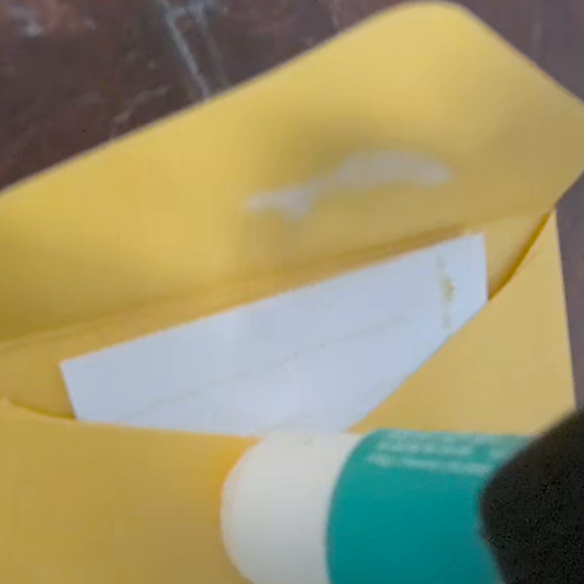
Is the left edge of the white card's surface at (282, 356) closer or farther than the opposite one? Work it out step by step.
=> Normal (right, down, forward): x=0.54, y=-0.09, z=-0.83
Result: Closer
